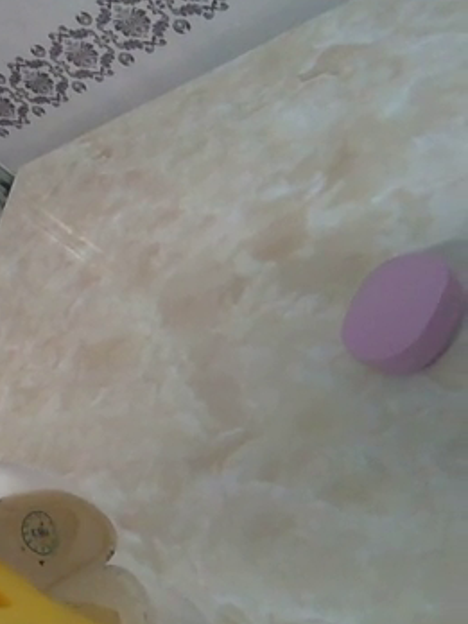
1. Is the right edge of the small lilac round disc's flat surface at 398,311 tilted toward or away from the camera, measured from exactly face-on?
toward
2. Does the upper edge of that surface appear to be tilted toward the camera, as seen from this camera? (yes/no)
no
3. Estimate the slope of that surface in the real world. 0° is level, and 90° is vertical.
1°
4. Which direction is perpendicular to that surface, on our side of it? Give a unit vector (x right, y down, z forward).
(-0.56, -0.46, -0.69)
